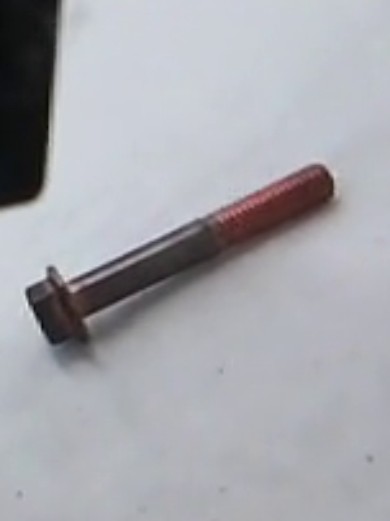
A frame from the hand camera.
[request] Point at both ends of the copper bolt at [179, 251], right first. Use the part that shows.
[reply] [333, 178] and [36, 318]
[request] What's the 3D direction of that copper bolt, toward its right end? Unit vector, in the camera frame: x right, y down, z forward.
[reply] (0.89, -0.43, 0.17)
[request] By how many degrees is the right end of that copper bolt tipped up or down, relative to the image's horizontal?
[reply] Up by 25 degrees.
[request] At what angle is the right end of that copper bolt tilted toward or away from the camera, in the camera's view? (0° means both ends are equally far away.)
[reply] Away from the camera by 10 degrees.
